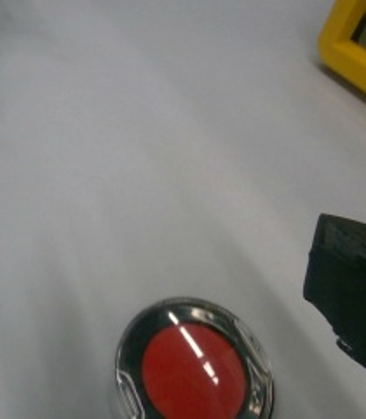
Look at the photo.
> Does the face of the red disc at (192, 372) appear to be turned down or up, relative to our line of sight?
Up.
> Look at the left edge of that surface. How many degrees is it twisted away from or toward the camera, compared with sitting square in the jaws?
1° away.
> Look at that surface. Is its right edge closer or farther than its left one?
Farther.
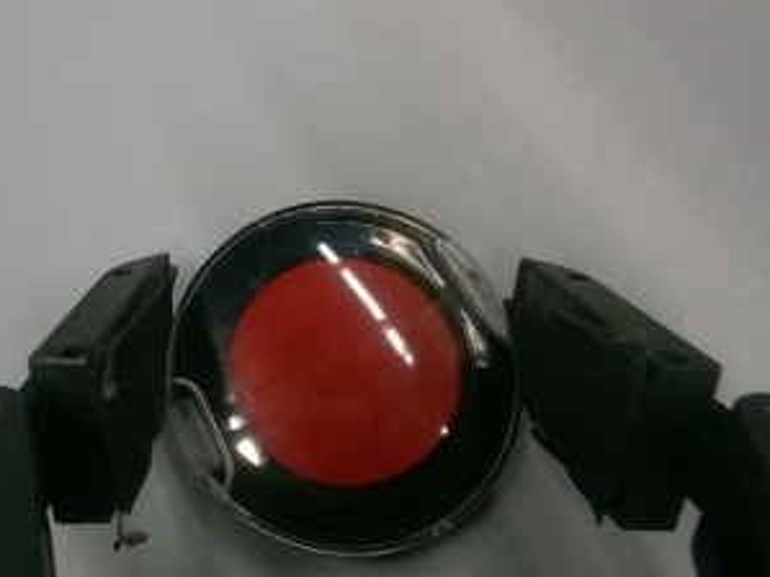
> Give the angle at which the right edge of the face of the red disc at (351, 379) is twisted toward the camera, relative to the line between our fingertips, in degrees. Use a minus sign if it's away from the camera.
0
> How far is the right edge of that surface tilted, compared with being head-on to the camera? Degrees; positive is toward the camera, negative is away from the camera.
-7
